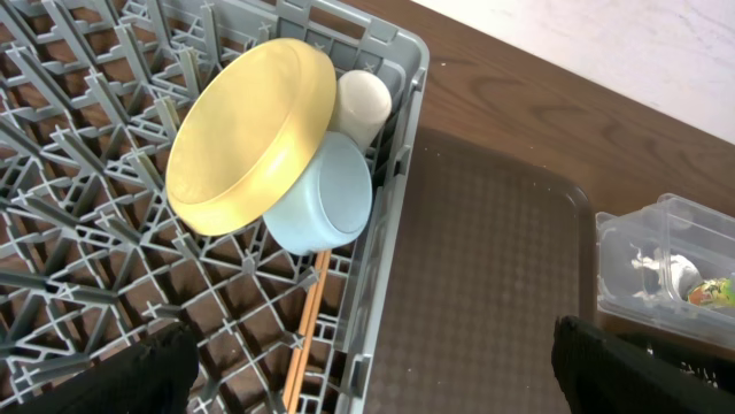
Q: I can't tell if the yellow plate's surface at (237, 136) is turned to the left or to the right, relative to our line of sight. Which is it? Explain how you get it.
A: Normal (right, down, forward): x=-0.53, y=-0.40, z=-0.74
Result: left
